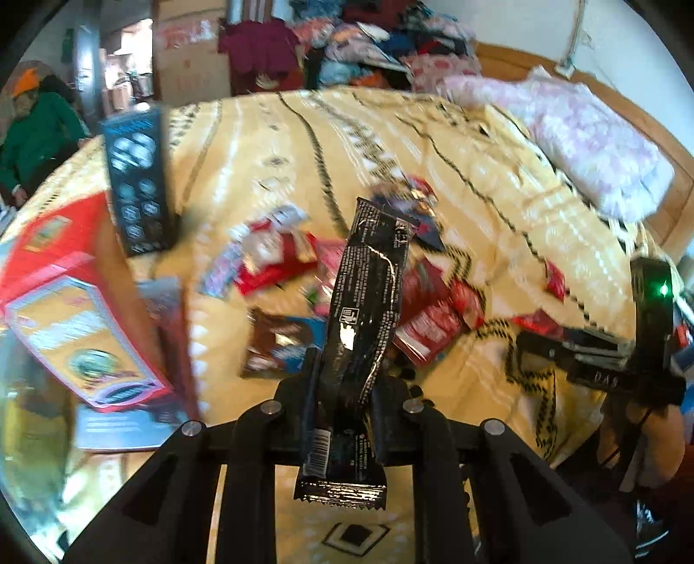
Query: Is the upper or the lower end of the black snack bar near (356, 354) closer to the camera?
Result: Lower.
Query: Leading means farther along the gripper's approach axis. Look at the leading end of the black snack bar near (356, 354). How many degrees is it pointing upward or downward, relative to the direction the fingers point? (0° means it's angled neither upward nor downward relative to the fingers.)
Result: 54° up.
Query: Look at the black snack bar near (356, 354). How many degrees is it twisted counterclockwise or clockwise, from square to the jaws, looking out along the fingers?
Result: 12° CW.
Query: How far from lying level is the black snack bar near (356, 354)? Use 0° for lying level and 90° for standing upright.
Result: 19°.
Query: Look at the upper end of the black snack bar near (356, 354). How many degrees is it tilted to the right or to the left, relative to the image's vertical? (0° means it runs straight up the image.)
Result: 9° right.
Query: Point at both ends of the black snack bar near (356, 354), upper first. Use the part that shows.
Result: (379, 200) and (329, 505)
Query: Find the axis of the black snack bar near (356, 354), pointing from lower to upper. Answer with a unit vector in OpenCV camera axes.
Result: (0.16, -0.91, 0.38)
